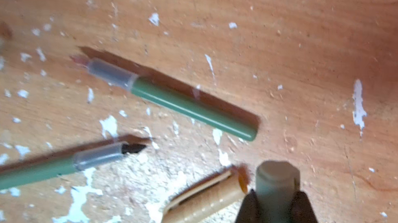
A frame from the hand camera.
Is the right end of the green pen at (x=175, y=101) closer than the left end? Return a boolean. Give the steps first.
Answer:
Ends: right (x=255, y=135); left (x=82, y=62)
Axis, left to right (right, down, forward): x=0.90, y=0.38, z=-0.19
Result: true
